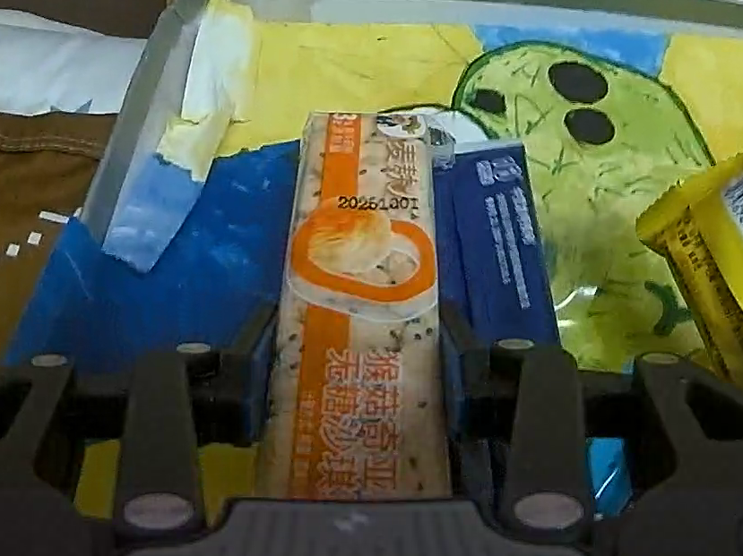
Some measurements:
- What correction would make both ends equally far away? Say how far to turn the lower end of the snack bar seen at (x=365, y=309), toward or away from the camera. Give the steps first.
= Ends: lower (x=352, y=503); upper (x=377, y=114)
Axis, upper to lower (right, down, forward): (-0.05, 0.81, -0.59)
Result: Turn it 37 degrees away from the camera
